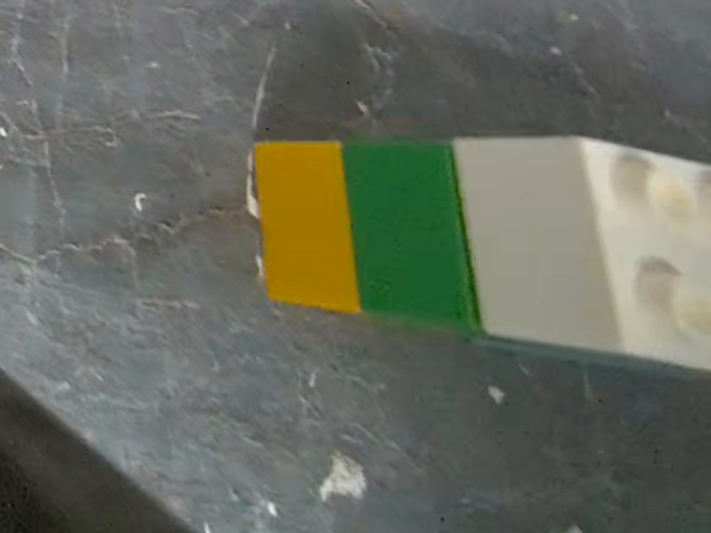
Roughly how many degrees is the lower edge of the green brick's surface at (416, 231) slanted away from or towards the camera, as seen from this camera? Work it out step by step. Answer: Normal (right, down, forward): x=-0.68, y=-0.08, z=-0.72
Result: towards by 7°
